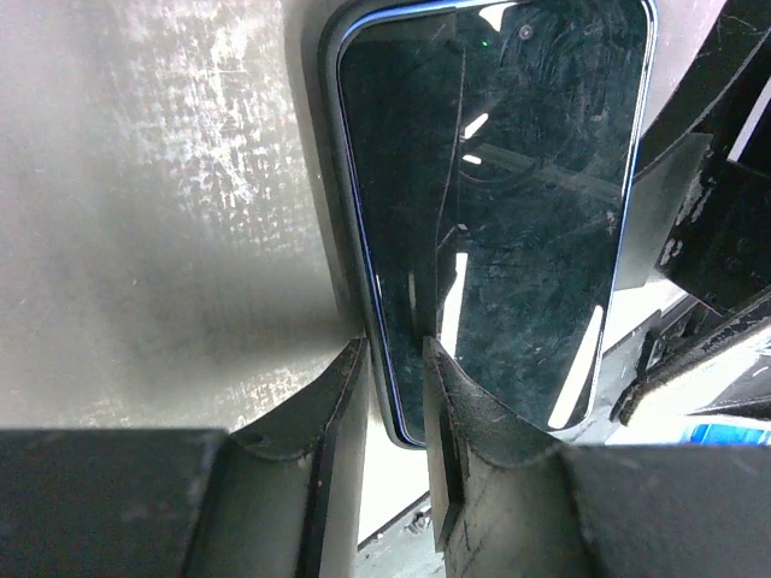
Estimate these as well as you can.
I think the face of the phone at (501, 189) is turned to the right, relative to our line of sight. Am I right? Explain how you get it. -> Normal (right, down, forward): [0.33, 0.45, -0.83]
Result: yes
